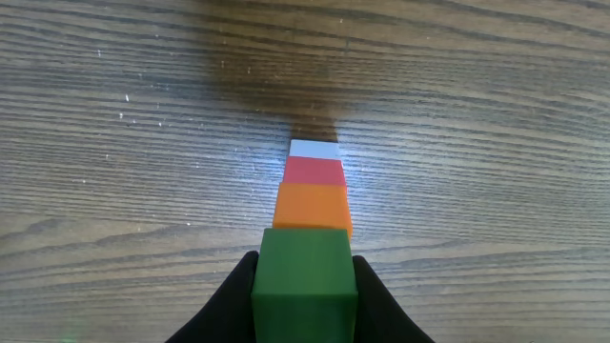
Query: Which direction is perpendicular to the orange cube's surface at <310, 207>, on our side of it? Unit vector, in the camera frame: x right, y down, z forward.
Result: (0.06, -0.85, -0.53)
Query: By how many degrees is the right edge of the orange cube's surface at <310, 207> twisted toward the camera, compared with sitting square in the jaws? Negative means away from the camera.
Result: -2
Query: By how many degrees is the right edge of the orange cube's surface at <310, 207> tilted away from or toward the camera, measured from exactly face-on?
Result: 7° away from the camera.
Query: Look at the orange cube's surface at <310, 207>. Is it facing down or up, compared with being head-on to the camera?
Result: Up.
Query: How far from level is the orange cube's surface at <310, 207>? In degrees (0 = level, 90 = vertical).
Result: 84°.
